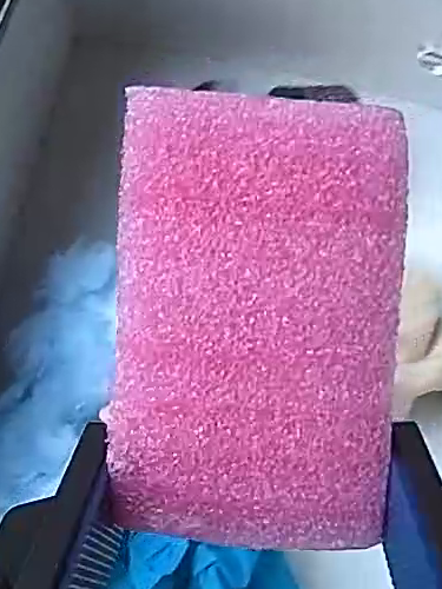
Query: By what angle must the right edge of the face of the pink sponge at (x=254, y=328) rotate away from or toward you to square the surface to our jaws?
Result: Turn it toward me by 2 deg.
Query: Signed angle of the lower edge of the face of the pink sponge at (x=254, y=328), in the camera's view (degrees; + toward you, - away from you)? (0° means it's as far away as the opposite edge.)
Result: -7
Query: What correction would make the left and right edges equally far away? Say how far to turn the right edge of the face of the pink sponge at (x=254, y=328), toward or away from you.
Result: Turn it toward me by 3 deg.
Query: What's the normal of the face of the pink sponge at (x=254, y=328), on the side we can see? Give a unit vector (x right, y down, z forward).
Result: [0.01, 0.08, -1.00]
